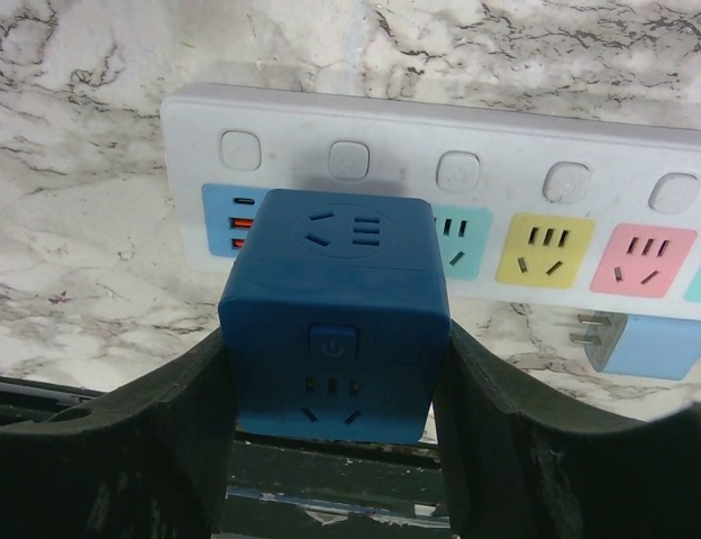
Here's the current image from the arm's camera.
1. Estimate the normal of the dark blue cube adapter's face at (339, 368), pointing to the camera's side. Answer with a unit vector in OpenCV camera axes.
[-0.05, 0.53, -0.84]
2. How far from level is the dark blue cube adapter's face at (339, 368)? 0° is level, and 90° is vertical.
1 degree.
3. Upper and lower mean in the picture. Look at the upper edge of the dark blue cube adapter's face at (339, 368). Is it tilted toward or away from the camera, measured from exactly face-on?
Toward.
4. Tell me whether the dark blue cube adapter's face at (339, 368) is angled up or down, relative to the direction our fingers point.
Up.
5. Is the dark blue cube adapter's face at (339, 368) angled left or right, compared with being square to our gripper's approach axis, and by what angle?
2 degrees left.
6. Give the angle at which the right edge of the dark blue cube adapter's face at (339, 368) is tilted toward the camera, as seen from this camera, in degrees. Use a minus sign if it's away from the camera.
6
